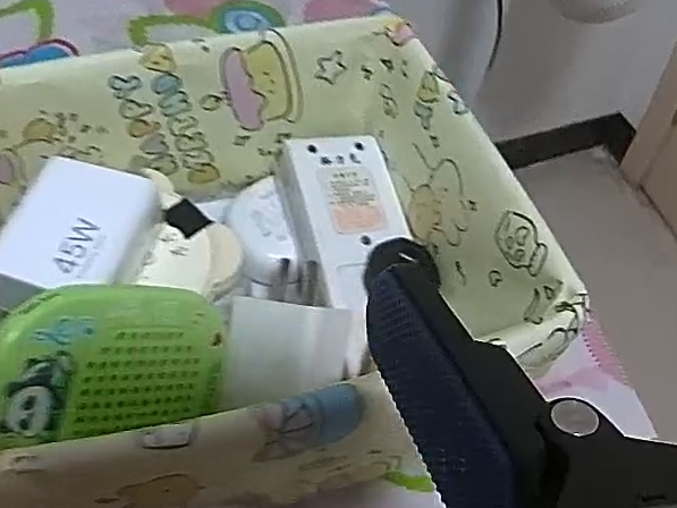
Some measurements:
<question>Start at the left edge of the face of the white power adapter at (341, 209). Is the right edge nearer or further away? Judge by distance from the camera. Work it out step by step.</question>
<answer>Normal (right, down, forward): [0.35, -0.43, -0.84]
Result: further away</answer>
